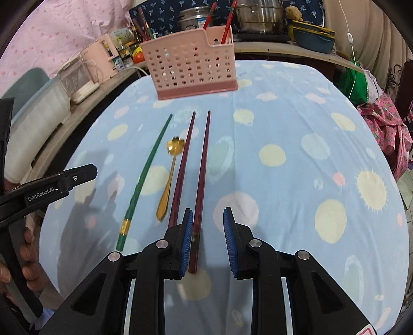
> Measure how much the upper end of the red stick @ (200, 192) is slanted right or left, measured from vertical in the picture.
Right by 6°.
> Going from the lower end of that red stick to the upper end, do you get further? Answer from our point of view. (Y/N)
Y
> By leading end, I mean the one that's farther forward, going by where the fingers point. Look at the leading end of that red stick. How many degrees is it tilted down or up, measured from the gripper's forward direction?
Up by 41°.
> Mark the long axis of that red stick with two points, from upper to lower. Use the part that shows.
(209, 110) and (192, 273)
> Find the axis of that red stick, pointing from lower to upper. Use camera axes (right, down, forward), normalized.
(0.07, -0.80, 0.60)
